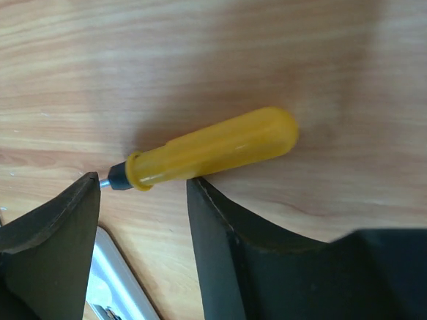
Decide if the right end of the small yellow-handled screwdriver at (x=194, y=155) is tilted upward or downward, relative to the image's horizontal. up
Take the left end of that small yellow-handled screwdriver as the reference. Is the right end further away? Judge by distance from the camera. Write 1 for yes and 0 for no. 0
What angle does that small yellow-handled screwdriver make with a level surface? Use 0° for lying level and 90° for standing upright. 6 degrees
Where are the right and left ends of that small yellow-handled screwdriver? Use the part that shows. (x=297, y=125) and (x=100, y=183)
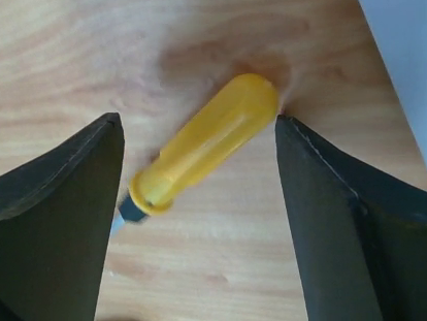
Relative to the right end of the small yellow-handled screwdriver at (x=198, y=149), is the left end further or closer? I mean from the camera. further
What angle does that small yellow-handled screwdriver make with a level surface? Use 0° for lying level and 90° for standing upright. 10 degrees
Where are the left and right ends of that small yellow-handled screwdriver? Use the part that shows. (x=122, y=220) and (x=270, y=81)
